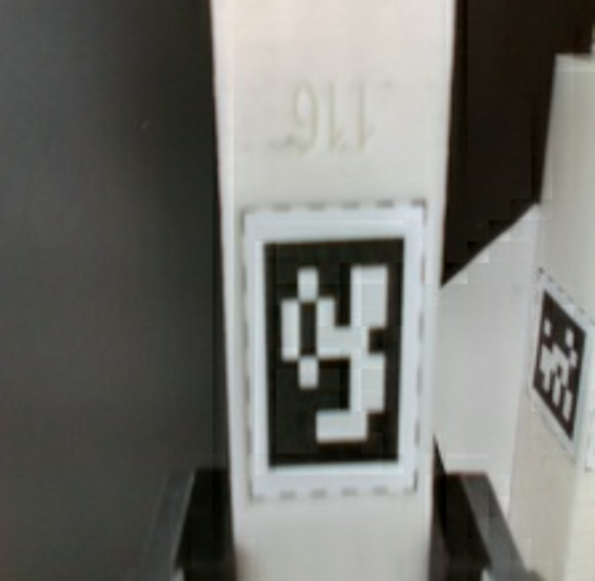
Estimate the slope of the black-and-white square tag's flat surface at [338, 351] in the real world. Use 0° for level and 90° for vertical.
5 degrees
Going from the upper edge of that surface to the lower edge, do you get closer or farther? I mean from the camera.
farther
